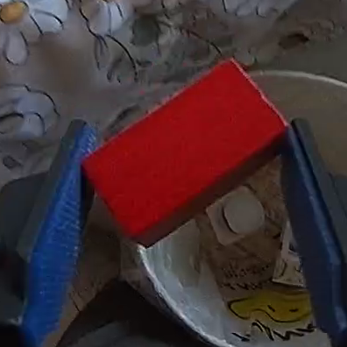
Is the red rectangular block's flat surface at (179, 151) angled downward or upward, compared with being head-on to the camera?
upward

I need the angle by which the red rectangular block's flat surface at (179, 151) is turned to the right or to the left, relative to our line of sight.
to the left by 4 deg

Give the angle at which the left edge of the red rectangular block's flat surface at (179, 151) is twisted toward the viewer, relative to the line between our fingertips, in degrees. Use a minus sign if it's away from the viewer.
-3

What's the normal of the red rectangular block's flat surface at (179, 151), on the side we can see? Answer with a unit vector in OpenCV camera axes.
[-0.07, -0.17, -0.98]

